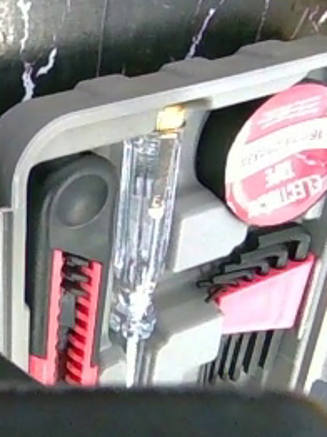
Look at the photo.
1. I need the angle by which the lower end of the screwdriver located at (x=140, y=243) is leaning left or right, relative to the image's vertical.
6° left.
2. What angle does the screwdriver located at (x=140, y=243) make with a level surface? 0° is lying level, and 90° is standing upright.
3°.
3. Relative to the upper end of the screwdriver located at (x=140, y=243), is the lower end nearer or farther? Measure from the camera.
Farther.
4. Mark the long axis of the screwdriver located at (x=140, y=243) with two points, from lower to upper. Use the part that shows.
(x=126, y=385) and (x=154, y=104)
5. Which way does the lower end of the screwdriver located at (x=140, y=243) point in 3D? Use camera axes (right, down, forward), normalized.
[-0.10, 0.82, 0.56]
